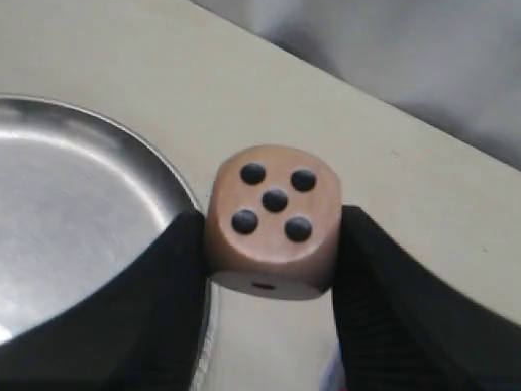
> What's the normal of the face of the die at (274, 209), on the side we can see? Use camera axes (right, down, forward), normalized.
[0.01, -0.45, -0.89]
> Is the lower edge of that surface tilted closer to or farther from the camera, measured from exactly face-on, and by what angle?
25 deg closer to the camera
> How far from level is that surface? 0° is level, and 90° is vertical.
15 deg
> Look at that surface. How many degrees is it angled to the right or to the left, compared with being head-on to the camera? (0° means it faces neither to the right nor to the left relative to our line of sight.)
2 deg to the right
